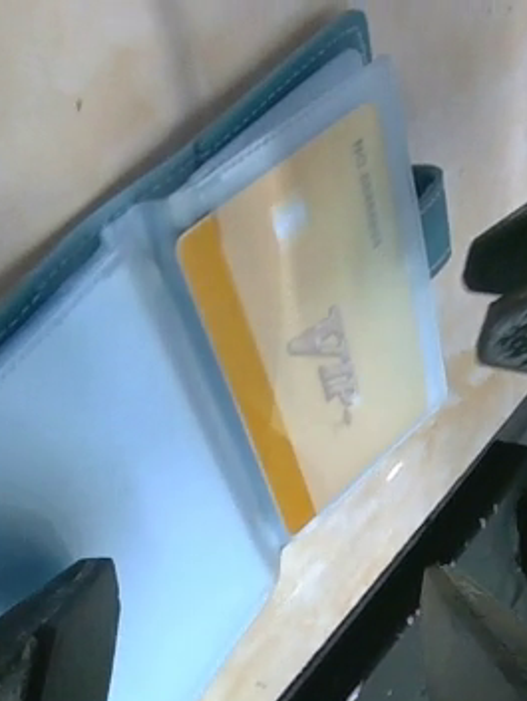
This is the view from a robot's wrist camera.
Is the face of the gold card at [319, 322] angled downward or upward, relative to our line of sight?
Downward

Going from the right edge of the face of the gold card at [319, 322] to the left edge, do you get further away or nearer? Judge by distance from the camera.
Nearer

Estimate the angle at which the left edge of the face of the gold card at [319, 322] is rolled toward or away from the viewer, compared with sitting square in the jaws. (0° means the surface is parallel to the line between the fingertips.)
44° toward the viewer

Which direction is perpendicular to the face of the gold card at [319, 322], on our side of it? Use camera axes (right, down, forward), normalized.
x=0.69, y=0.27, z=-0.67

